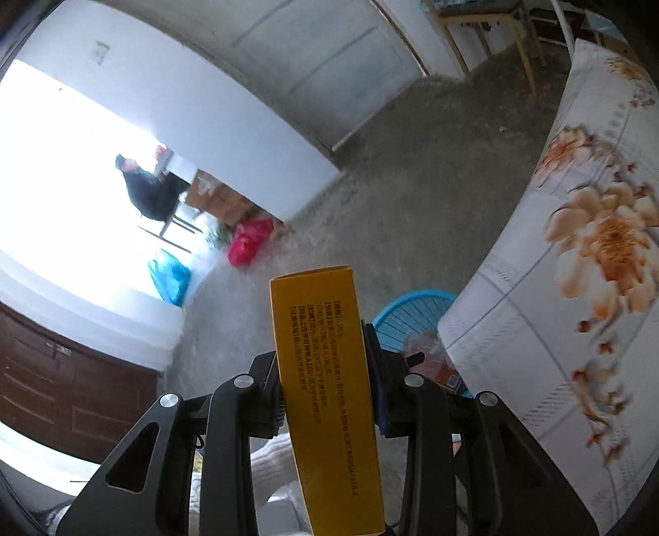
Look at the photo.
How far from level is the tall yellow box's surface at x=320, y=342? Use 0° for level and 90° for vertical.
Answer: 38°.
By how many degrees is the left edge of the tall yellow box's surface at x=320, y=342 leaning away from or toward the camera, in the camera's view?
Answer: Away from the camera by 4°.
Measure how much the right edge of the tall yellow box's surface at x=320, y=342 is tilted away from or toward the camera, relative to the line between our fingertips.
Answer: Toward the camera by 2°.
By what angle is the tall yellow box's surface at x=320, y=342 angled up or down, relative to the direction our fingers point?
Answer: Up by 29°.
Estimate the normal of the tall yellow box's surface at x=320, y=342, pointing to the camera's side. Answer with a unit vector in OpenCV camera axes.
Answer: x=-0.03, y=-0.26, z=-0.97
